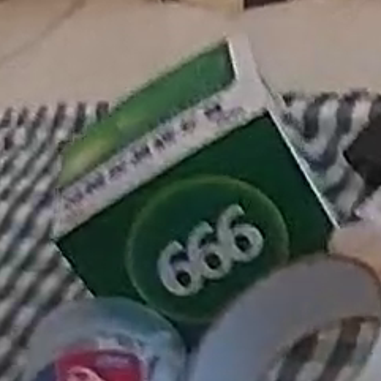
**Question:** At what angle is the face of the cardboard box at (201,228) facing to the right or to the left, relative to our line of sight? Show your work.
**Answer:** Normal (right, down, forward): (0.05, 0.45, -0.89)
Result: 4° right

